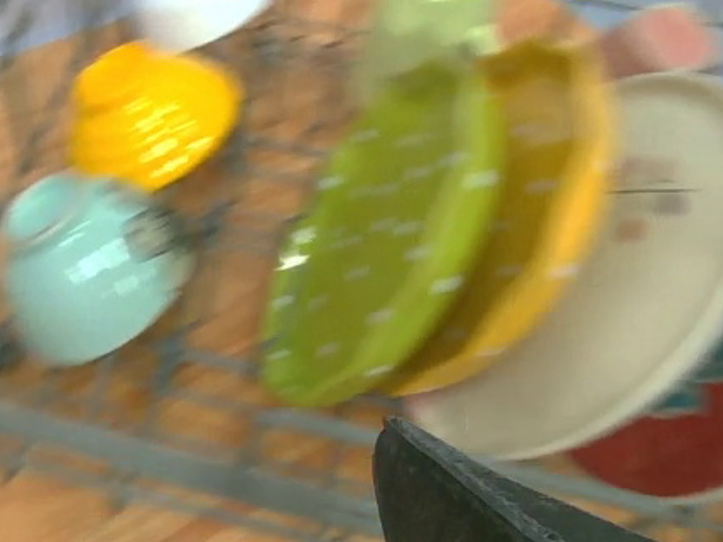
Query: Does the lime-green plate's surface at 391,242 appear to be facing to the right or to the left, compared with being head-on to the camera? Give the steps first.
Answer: Normal (right, down, forward): x=-0.86, y=-0.39, z=-0.32
Result: Left
